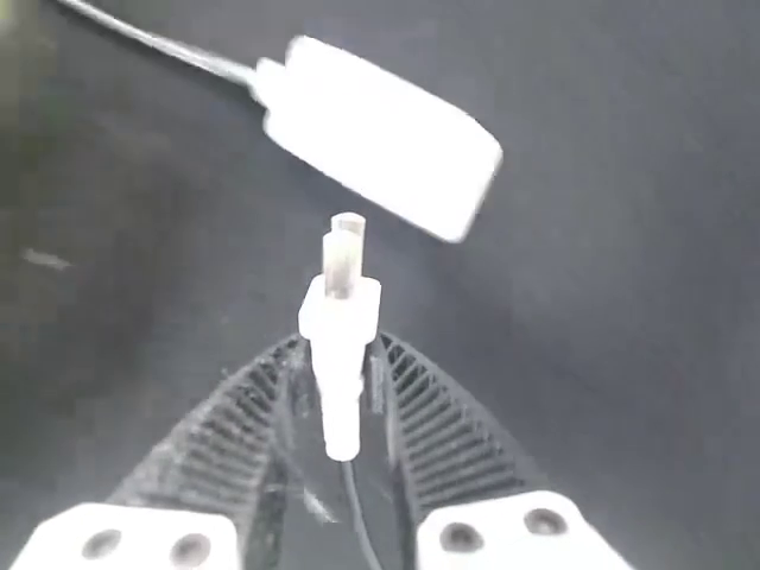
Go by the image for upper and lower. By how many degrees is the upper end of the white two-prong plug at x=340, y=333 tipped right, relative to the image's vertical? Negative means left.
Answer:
1
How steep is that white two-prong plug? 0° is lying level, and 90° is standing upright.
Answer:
15 degrees
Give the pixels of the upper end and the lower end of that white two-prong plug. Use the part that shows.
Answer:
x=342, y=212 and x=338, y=461
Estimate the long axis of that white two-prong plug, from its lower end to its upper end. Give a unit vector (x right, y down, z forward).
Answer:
[0.01, -0.99, 0.15]
